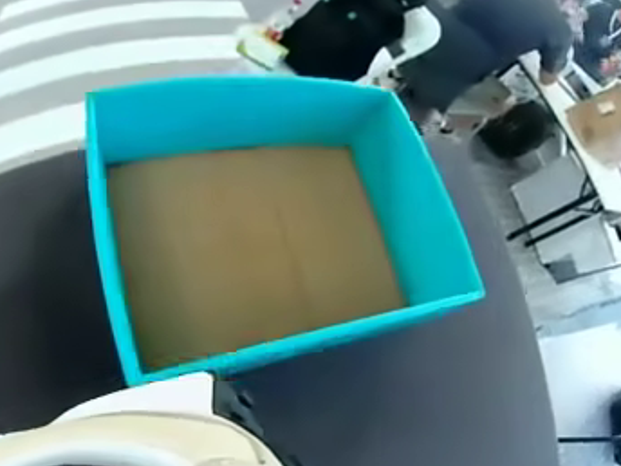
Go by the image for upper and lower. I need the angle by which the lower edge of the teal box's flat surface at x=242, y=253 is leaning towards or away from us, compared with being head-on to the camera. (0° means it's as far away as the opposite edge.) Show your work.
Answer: Normal (right, down, forward): [0.38, -0.42, -0.82]
Result: Towards us by 23°.
